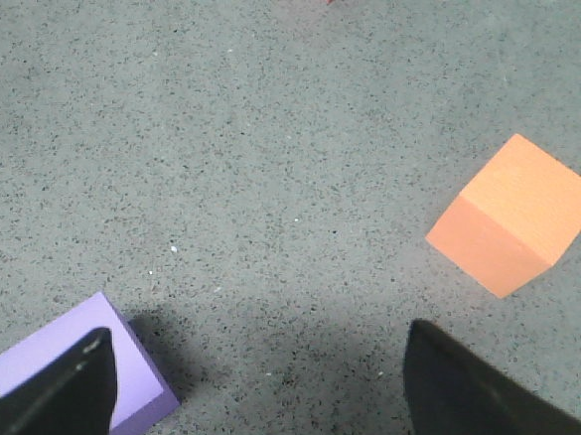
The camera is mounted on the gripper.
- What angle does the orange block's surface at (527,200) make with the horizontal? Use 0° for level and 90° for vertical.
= 1 degree.
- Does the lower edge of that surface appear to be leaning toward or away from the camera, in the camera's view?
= Toward.
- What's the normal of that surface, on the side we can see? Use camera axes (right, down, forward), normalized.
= [0.07, -0.44, -0.90]
